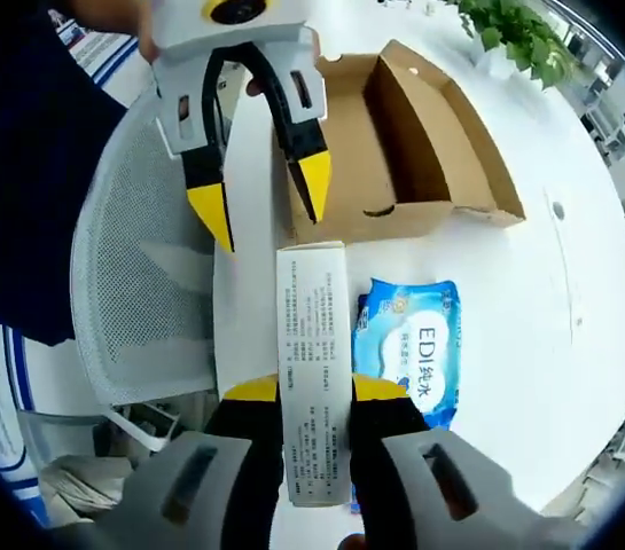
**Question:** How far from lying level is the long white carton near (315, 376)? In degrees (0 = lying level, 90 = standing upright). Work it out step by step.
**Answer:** Ends: upper (309, 242); lower (321, 506)
Axis, lower to upper (right, down, forward): x=-0.04, y=-0.97, z=0.22
Up: x=-0.09, y=-0.19, z=-0.98
Result: 1°

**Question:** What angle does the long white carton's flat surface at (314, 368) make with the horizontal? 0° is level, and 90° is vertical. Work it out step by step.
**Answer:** Normal (right, down, forward): x=-0.05, y=-0.22, z=-0.97
Up: x=-0.09, y=-0.19, z=-0.98
Result: 3°

